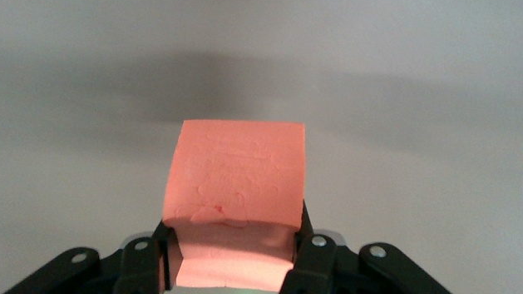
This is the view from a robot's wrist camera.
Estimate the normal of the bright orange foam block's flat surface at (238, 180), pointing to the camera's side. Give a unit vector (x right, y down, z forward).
(0.01, -0.62, -0.79)
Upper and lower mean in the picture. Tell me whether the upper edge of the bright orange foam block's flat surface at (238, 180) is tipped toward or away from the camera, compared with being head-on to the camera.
Away from the camera
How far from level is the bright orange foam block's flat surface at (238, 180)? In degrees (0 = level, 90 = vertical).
74 degrees
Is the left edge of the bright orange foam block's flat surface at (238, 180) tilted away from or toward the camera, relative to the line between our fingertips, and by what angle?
Toward the camera by 1 degree
